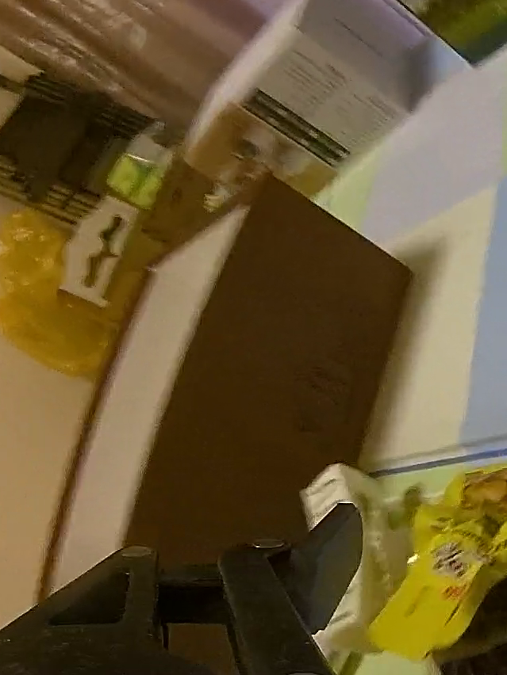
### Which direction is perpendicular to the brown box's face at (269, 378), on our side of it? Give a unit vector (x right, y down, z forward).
x=0.43, y=-0.09, z=-0.90

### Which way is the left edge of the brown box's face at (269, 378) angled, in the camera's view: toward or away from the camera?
toward the camera

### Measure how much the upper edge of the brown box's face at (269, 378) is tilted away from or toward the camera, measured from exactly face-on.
2° away from the camera

